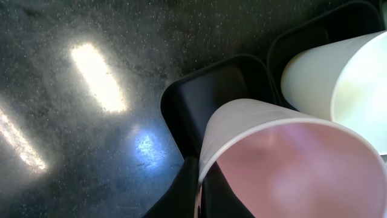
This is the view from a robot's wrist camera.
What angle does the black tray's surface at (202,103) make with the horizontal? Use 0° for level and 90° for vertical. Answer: 1°
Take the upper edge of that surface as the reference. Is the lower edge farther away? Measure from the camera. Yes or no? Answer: yes
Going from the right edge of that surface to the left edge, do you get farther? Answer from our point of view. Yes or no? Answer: no
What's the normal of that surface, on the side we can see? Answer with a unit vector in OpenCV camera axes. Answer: (0.10, 0.23, -0.97)
